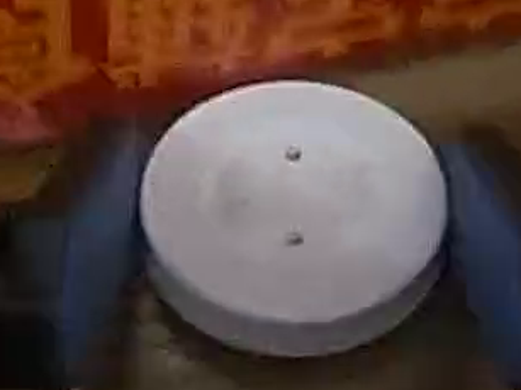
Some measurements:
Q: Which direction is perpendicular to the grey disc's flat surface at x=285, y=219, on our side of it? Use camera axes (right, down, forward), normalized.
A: (-0.01, -0.45, -0.89)
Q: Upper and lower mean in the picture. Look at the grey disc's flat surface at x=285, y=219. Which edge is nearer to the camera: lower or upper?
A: Lower.
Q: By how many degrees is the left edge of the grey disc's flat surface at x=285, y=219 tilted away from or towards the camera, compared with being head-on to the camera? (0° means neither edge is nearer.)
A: 0°.
